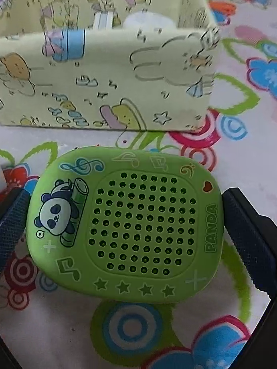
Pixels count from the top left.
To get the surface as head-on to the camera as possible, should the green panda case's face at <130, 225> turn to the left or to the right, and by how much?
turn it 2° to the left
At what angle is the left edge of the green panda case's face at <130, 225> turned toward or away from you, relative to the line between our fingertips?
0°
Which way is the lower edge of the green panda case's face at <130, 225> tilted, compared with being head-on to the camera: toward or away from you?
toward me
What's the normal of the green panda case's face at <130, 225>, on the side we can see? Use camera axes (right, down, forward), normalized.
x=0.05, y=-0.34, z=-0.94
